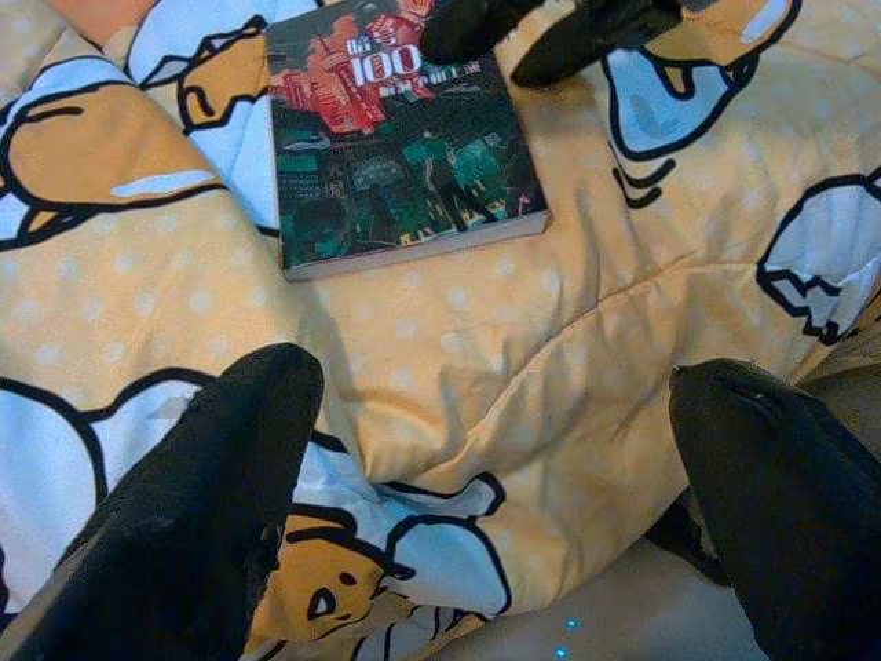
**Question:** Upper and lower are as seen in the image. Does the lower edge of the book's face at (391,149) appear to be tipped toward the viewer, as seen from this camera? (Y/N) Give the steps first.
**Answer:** Normal (right, down, forward): [-0.13, -0.41, -0.90]
Result: Y

